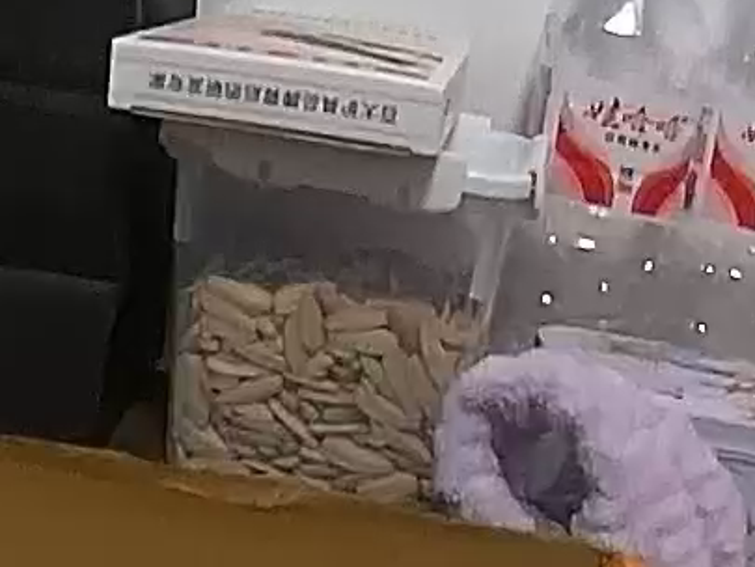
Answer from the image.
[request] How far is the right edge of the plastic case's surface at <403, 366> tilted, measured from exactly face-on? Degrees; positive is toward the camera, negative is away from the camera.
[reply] 7
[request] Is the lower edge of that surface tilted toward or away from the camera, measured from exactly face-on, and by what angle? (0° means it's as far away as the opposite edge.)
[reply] 16 deg away
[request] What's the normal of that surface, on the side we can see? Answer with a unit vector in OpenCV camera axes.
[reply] x=-0.13, y=0.22, z=-0.97
